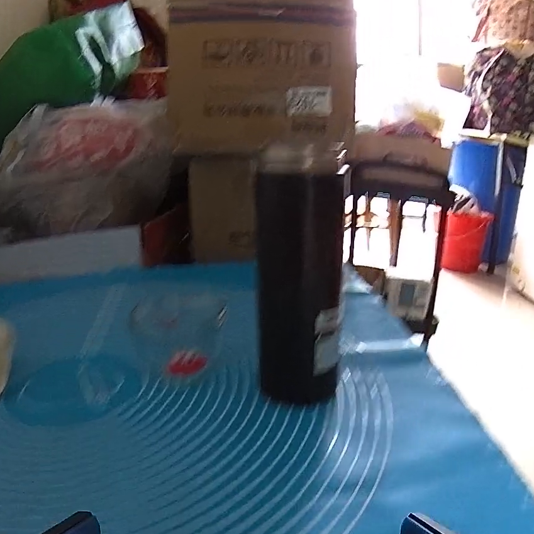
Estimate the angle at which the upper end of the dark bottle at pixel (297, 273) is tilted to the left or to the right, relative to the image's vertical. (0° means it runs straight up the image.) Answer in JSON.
{"direction": "none", "degrees": 0}

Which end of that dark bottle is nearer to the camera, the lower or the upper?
Upper.

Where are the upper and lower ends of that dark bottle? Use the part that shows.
(296, 143) and (296, 404)

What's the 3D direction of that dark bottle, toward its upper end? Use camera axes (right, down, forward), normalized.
[-0.02, -0.97, -0.25]

